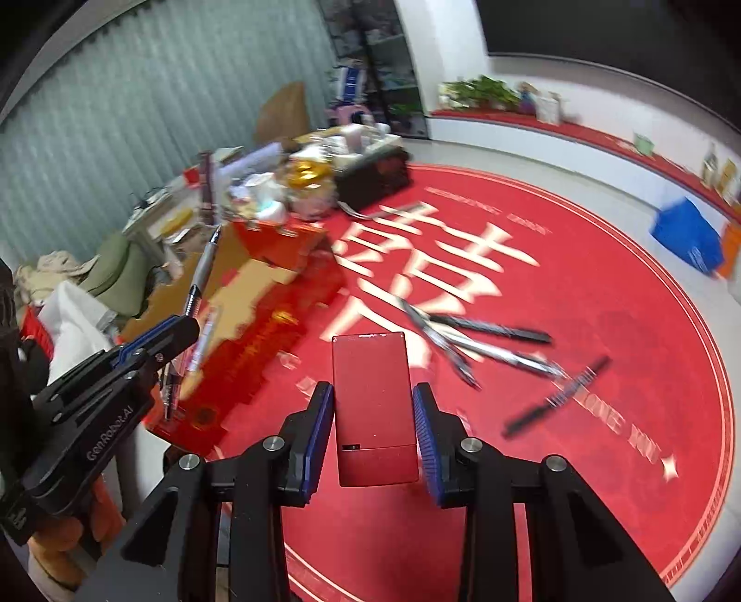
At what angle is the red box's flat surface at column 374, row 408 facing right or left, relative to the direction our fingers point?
Right by 3°
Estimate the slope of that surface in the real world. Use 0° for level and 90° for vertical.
24°
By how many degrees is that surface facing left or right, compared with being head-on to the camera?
Right by 3°
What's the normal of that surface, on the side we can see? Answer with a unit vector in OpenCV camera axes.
x=0.03, y=-0.44, z=-0.90
